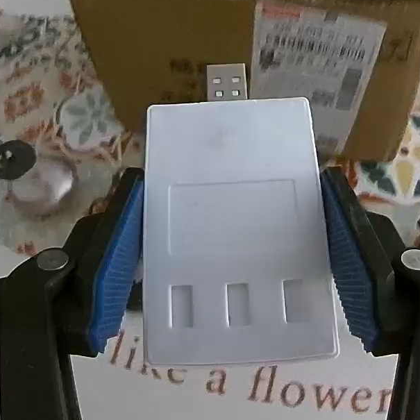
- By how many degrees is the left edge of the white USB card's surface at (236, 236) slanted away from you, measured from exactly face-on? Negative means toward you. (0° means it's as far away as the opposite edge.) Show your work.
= Normal (right, down, forward): [-0.08, -0.28, -0.96]
Result: 1
